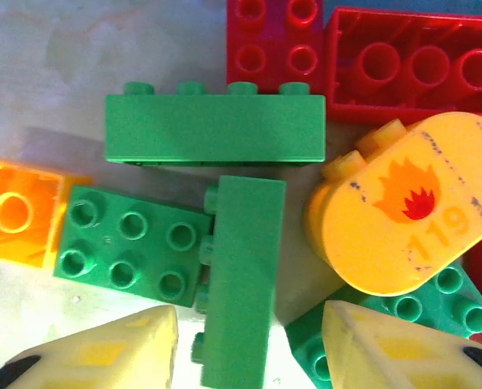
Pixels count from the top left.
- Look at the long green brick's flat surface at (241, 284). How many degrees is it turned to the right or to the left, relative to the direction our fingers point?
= 1 degree to the left
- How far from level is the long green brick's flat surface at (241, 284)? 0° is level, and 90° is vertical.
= 2 degrees
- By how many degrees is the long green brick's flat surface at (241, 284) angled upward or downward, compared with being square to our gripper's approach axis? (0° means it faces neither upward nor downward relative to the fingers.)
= 24 degrees upward
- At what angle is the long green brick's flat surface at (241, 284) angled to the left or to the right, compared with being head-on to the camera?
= 2 degrees to the left
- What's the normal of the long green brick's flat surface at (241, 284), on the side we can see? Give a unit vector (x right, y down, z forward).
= [-0.04, 0.02, -1.00]
